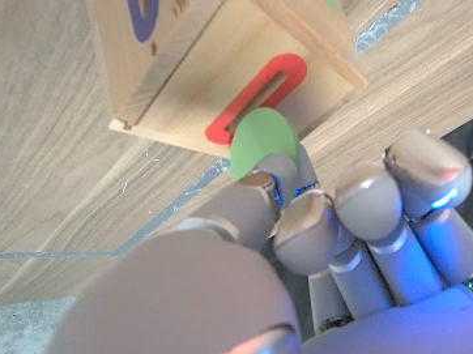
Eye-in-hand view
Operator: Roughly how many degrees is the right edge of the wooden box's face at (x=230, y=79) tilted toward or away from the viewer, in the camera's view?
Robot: 11 deg away from the viewer
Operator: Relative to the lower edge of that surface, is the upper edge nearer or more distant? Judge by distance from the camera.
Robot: nearer
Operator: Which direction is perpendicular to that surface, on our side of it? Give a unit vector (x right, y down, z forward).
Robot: [0.17, 0.87, -0.45]
